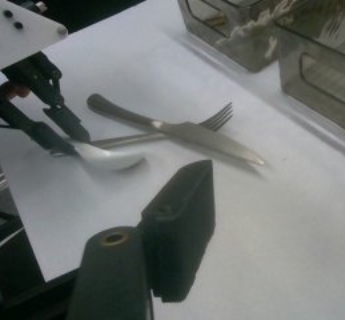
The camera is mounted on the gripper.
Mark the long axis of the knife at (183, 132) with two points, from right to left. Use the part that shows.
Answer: (265, 156) and (86, 103)
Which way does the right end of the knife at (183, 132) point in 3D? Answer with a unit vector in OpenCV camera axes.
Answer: [0.73, 0.27, -0.62]
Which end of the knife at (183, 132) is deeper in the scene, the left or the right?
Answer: The left end.
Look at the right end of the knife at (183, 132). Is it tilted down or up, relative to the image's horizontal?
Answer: Down.
